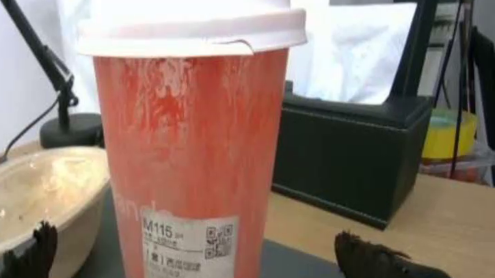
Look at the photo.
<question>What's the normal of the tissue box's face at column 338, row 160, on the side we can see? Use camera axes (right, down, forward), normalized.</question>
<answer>(-0.48, 0.21, -0.85)</answer>
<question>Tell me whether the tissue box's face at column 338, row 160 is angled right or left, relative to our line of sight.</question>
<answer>Left</answer>
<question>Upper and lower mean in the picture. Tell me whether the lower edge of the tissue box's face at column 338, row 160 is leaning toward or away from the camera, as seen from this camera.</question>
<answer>Away</answer>
